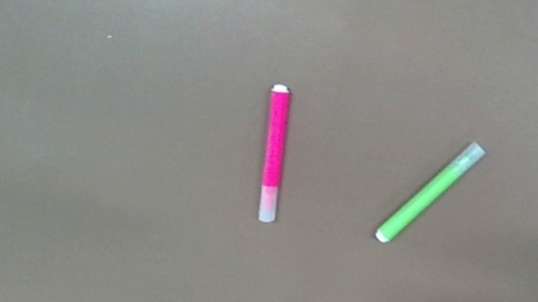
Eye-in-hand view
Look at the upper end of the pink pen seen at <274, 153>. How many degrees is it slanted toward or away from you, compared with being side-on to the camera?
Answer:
toward by 10°
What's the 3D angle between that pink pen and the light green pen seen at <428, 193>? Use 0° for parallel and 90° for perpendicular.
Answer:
38°
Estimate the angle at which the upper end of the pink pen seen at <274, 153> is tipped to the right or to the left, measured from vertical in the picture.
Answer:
right by 7°
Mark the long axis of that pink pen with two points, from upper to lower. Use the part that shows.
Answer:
<282, 84> and <266, 221>
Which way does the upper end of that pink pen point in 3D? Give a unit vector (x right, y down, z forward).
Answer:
(0.11, -0.98, -0.17)
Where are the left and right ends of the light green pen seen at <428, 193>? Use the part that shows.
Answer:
<378, 240> and <480, 146>
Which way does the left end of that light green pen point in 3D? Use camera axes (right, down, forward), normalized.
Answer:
(-0.69, 0.69, 0.23)
